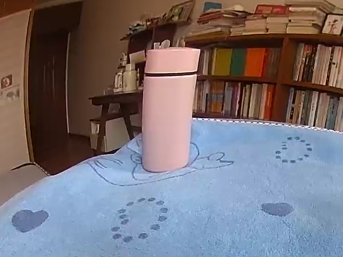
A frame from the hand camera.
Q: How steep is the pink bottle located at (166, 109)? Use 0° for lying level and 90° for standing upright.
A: 86°
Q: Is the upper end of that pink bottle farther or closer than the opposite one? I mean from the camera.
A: closer
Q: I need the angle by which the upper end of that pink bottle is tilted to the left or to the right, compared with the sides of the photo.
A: right by 4°
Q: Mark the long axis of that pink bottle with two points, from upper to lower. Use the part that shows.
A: (173, 47) and (164, 171)
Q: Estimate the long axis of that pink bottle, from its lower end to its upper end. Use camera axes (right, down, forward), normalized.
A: (0.00, -0.96, -0.28)
